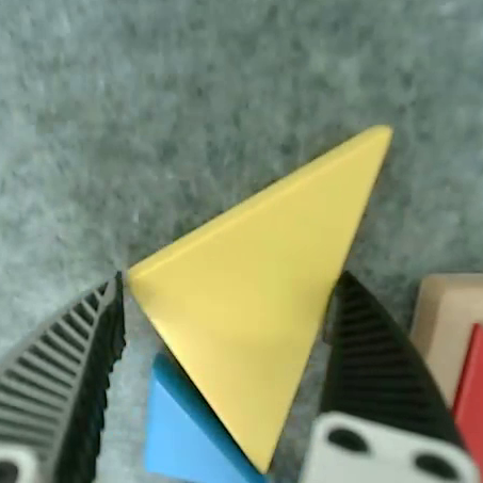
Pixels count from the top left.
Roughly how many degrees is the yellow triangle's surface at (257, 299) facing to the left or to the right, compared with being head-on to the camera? 12° right.
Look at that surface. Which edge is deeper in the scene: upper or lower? Lower.
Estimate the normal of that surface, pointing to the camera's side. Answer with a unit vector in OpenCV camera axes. (0.16, 0.30, -0.94)
